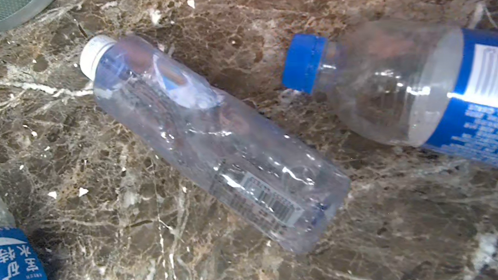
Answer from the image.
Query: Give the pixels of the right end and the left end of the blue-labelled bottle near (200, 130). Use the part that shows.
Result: (329, 222) and (84, 48)
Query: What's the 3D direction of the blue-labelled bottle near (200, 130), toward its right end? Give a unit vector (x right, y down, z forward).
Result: x=0.83, y=0.54, z=-0.14
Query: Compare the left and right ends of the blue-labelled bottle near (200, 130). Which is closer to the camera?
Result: The right end
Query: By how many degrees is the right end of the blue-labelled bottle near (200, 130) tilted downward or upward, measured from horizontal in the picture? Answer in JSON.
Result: {"direction": "down", "degrees": 35}
